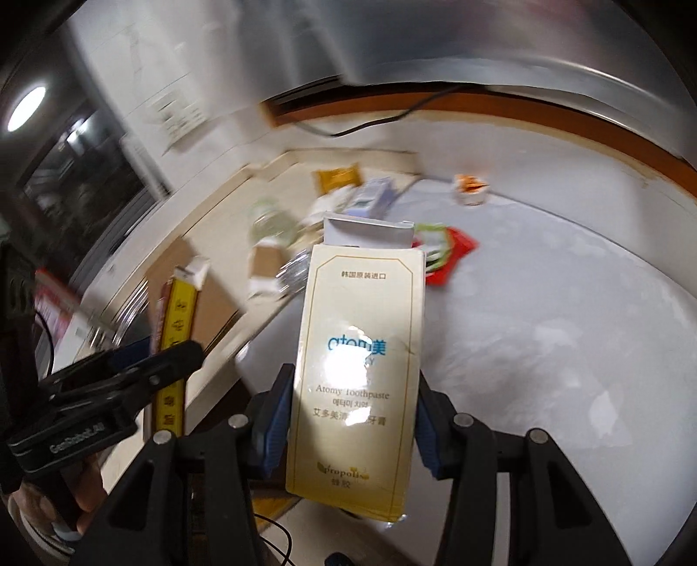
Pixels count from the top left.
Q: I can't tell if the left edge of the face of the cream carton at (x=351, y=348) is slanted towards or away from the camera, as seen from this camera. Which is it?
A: away
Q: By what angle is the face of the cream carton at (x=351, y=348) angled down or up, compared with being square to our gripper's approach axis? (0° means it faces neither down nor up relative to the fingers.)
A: up by 35 degrees
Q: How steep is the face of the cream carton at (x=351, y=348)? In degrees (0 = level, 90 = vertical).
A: 19 degrees
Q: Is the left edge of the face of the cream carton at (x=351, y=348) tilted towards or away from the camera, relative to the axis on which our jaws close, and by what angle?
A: away by 12 degrees
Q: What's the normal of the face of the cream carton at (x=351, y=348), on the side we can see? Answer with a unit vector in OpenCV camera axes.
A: (-0.21, -0.39, -0.90)
